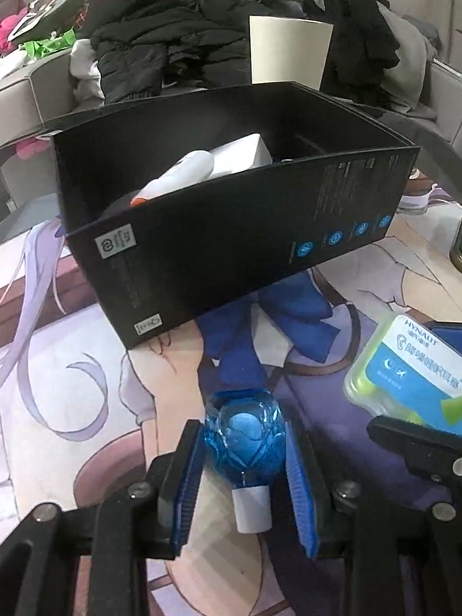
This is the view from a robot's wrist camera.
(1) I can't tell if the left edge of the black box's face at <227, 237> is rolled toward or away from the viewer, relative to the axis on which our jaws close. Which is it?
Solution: toward
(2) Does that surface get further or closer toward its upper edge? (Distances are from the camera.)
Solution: closer
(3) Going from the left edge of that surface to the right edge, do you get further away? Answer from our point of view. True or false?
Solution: true
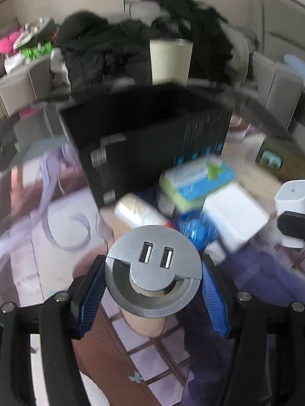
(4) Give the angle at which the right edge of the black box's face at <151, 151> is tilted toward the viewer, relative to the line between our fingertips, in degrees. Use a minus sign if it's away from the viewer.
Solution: -32
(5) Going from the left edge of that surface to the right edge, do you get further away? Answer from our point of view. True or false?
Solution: true
